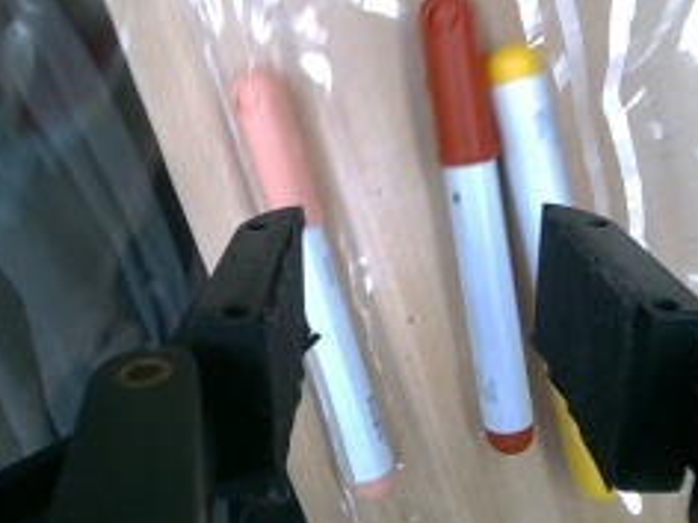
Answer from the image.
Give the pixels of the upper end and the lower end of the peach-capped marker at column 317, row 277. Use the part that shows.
column 261, row 68 and column 377, row 497

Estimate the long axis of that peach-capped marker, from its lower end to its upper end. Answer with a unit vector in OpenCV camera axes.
(-0.24, -0.94, -0.25)

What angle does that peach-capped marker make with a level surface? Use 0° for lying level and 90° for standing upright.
1°.

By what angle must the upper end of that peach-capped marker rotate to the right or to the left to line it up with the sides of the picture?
Turn it right by 15°.

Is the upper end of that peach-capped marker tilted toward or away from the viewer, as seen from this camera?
Toward.

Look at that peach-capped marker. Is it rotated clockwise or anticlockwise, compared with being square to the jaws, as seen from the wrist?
Anticlockwise.

